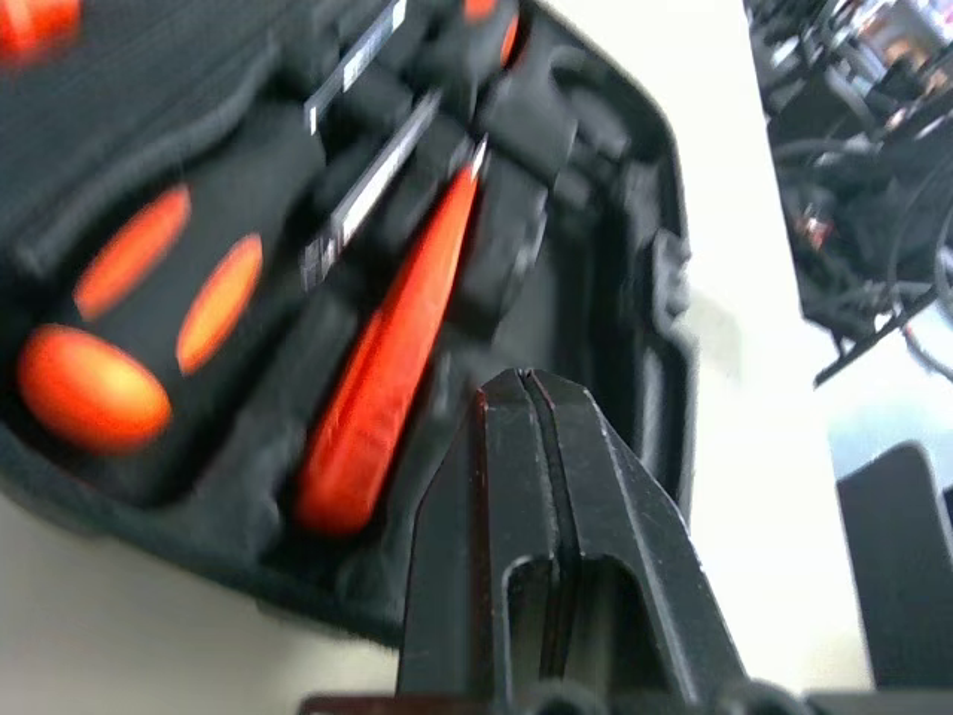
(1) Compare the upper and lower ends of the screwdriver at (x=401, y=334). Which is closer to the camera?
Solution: Lower.
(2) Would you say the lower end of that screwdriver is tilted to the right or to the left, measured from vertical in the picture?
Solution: Left.
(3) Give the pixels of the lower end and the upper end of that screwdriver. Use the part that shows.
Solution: (x=317, y=531) and (x=485, y=139)
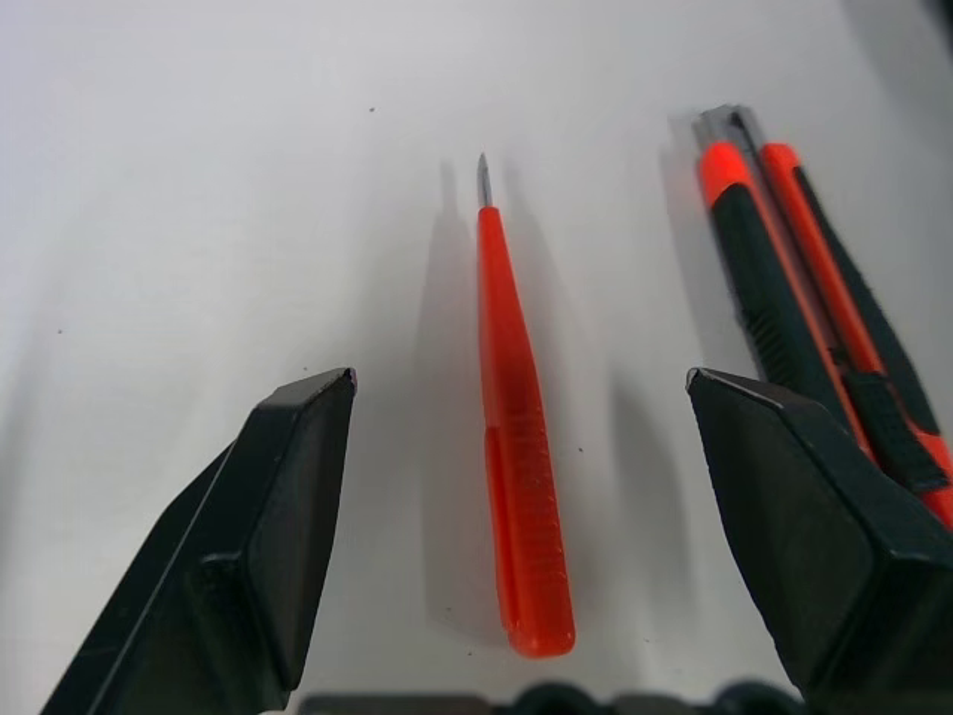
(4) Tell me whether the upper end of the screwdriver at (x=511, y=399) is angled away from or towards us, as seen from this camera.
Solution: Away.
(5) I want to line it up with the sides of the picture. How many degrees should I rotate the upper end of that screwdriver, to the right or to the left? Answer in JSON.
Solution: {"turn": "right", "degrees": 7}
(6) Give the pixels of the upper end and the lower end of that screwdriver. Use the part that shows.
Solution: (x=482, y=155) and (x=541, y=657)
